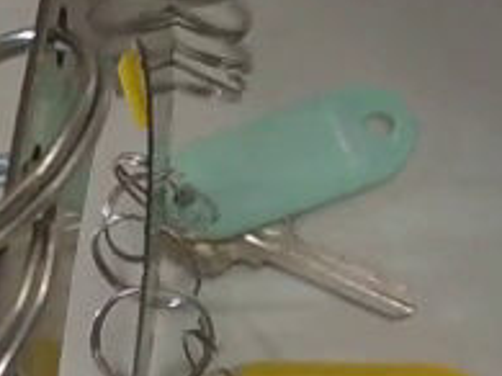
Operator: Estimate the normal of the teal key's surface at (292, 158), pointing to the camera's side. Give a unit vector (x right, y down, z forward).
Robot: (-0.09, -0.38, -0.92)
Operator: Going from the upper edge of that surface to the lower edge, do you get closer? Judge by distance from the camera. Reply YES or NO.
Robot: YES
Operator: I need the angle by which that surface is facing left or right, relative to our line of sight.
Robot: 3 degrees left
